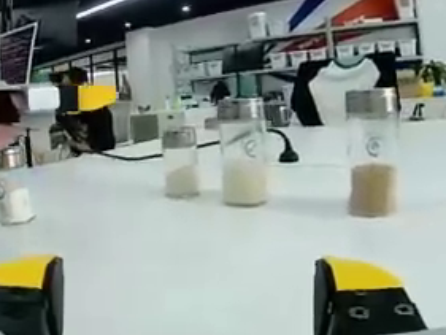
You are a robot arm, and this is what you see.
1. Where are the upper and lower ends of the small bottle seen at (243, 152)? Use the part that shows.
(240, 98) and (246, 206)
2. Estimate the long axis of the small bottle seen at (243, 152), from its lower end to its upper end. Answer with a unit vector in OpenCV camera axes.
x=-0.06, y=-0.98, z=-0.21
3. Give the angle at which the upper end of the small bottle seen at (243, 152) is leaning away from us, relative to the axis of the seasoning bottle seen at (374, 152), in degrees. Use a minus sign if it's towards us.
0
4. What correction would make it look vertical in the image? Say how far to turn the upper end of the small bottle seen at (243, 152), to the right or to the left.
turn it to the right by 3 degrees
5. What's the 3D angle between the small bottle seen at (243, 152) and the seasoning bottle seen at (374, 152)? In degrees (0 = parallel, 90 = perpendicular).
1 degree
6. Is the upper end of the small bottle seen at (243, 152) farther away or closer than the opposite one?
closer
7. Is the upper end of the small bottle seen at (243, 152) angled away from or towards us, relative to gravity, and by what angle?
0 degrees
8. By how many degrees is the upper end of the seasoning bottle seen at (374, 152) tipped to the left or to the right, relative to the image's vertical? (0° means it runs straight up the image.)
to the right by 1 degree
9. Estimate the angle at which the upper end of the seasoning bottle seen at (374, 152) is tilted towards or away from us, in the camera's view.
towards us by 11 degrees
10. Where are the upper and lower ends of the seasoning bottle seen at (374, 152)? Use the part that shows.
(372, 88) and (371, 216)
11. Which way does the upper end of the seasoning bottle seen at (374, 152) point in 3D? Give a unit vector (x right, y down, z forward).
x=-0.05, y=-0.98, z=-0.20
